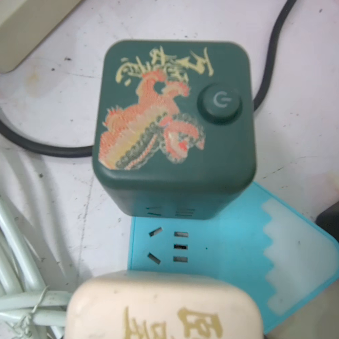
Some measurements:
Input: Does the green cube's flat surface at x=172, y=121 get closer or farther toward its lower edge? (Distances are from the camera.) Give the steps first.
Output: Normal (right, down, forward): x=0.05, y=-0.35, z=-0.94
Result: closer
